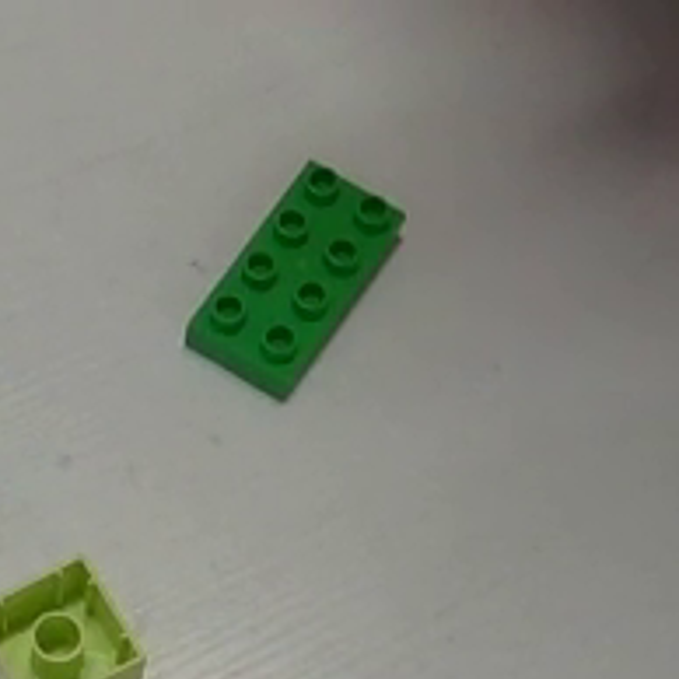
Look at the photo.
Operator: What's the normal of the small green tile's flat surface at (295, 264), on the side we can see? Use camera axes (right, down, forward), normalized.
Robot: [0.23, -0.52, -0.82]
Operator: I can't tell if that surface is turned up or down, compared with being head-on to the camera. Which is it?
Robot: up
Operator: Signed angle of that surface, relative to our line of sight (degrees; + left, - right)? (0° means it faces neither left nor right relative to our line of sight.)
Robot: -14
